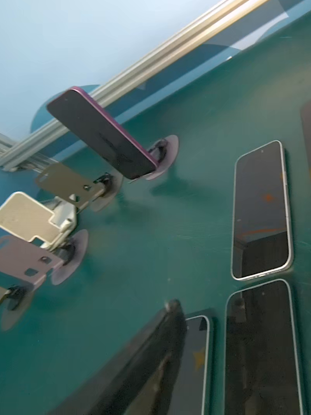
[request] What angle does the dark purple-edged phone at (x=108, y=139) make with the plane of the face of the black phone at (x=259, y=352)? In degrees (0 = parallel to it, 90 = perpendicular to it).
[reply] 76°
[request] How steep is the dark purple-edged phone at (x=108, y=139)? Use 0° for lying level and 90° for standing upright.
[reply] 78°
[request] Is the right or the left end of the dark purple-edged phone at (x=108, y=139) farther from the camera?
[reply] Right
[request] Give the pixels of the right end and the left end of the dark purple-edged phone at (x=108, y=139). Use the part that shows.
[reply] (x=149, y=175) and (x=59, y=95)
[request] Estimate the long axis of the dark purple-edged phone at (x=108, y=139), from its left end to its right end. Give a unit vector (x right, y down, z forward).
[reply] (0.70, 0.60, 0.39)
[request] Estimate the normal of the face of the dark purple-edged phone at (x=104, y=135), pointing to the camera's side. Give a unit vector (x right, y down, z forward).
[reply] (-0.37, 0.77, -0.52)
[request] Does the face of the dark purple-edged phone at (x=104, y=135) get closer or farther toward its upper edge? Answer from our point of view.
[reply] Closer
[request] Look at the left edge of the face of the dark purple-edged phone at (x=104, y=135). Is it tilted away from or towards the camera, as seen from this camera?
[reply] Away
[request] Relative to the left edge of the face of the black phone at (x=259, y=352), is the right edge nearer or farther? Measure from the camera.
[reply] Nearer
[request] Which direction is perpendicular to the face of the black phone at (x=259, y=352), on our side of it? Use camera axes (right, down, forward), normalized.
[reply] (-0.77, -0.39, -0.50)
